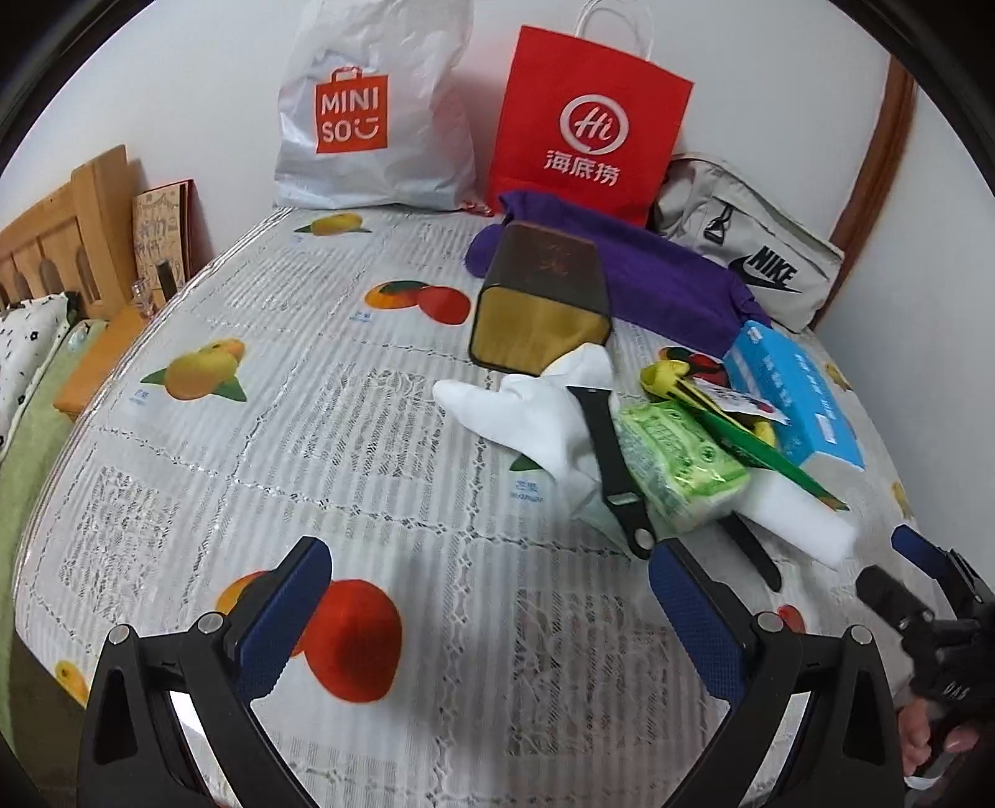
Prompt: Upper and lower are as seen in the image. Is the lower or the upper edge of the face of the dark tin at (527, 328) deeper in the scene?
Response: Lower

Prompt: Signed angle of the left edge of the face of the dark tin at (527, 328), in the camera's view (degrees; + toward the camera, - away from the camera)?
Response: -7

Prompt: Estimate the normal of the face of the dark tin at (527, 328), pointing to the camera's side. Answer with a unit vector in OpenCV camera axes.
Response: x=-0.16, y=0.70, z=-0.70

